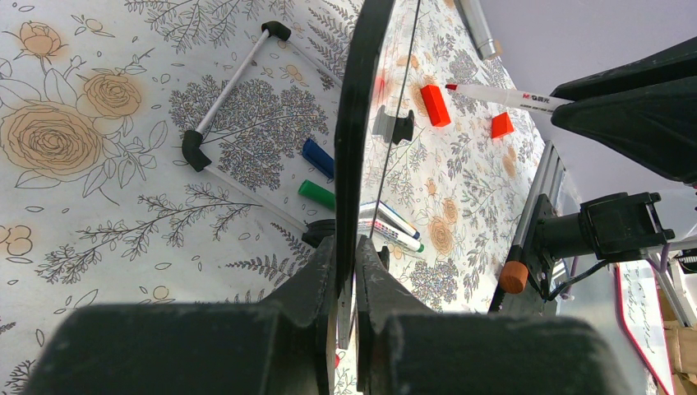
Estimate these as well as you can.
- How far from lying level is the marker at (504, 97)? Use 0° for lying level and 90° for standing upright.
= 43°
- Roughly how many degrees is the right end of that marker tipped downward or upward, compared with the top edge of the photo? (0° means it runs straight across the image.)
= 11° down
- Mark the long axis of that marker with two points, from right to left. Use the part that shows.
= (569, 109) and (445, 86)
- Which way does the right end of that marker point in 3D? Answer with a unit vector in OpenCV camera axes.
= (0.96, 0.23, -0.17)
